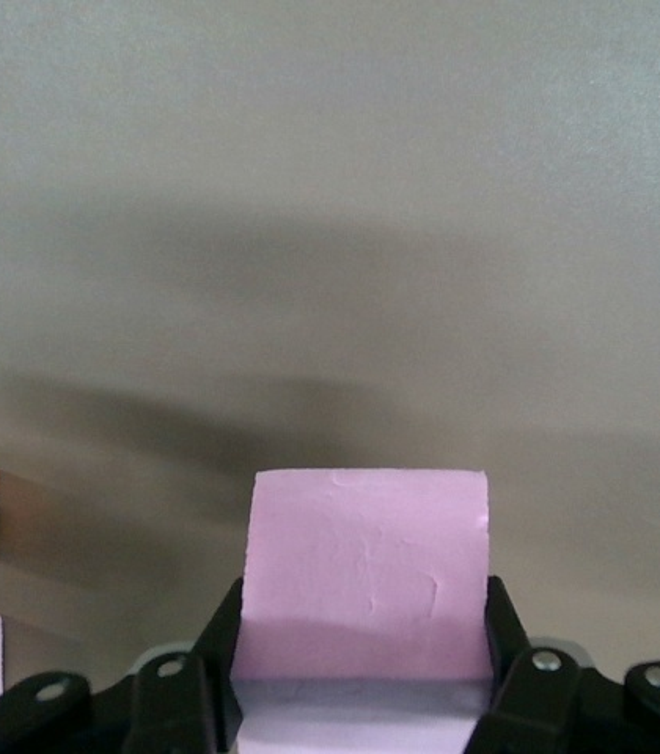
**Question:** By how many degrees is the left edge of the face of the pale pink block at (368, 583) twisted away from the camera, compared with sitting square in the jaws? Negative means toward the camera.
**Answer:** 0

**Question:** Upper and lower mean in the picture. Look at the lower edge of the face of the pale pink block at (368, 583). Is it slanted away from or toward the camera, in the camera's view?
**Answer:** toward

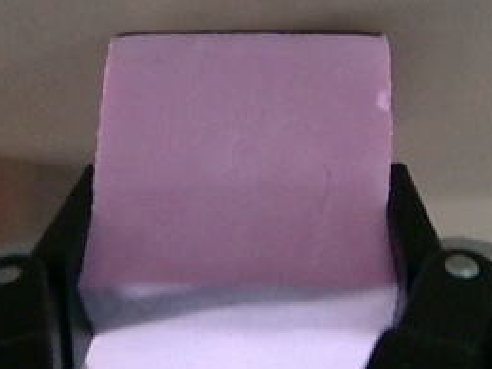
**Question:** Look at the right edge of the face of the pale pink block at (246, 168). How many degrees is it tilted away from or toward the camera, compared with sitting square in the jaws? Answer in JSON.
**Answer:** {"direction": "away", "degrees": 1}

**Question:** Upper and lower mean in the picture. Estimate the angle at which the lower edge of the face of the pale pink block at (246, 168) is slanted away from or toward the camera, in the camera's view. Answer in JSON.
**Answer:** {"direction": "toward", "degrees": 19}

